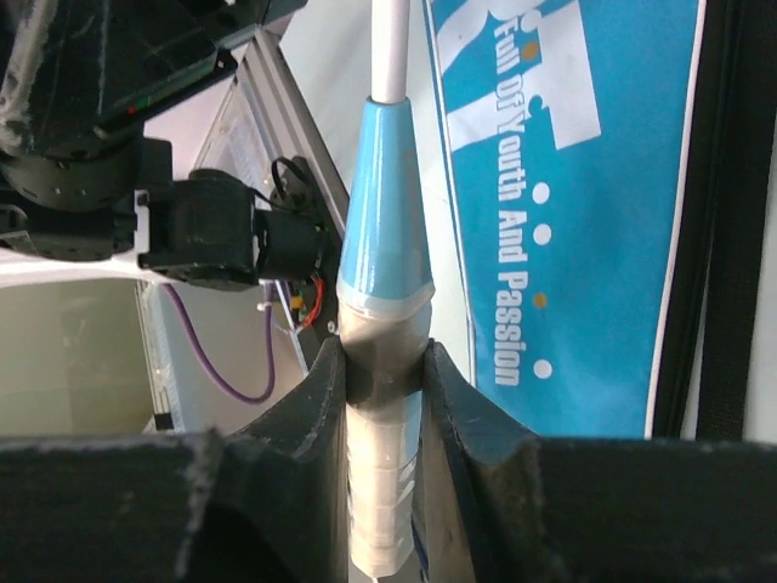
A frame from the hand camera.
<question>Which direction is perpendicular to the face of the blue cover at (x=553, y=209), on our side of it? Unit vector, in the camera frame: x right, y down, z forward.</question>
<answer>[-0.73, -0.05, -0.68]</answer>
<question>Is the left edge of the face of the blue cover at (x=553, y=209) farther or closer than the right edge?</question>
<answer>Farther</answer>
